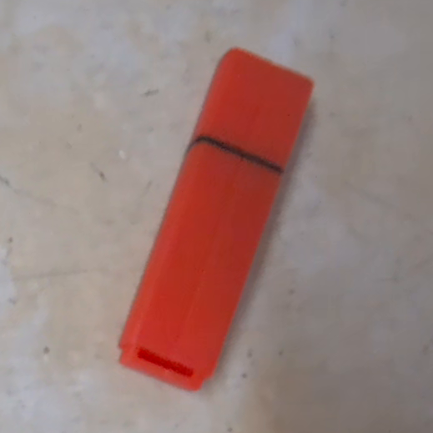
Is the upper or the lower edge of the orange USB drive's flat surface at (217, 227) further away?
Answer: upper
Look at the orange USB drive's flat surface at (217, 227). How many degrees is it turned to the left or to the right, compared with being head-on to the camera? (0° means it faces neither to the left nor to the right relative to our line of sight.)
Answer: 26 deg right
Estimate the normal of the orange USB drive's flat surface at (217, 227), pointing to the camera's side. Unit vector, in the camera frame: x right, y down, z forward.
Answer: (0.41, -0.32, -0.85)
